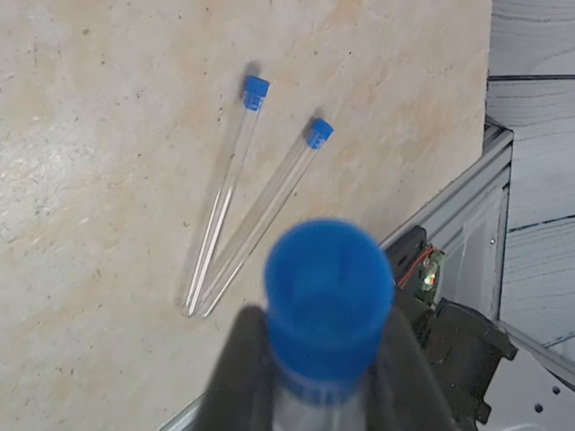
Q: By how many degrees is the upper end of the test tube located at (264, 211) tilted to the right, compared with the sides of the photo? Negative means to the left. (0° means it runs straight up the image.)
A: 32
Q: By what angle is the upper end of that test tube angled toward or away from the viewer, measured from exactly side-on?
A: 5° away
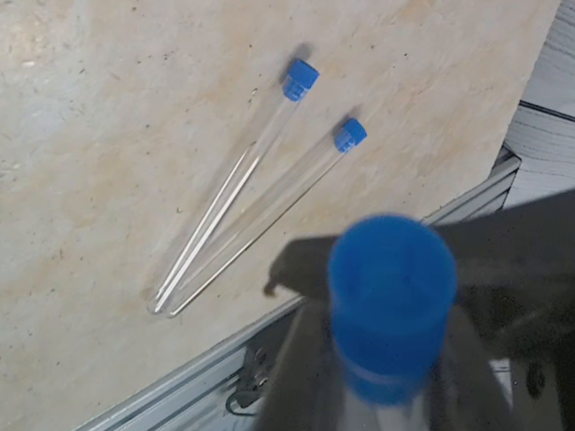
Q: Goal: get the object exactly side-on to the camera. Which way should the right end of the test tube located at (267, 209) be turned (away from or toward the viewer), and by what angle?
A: turn it 5° toward the viewer
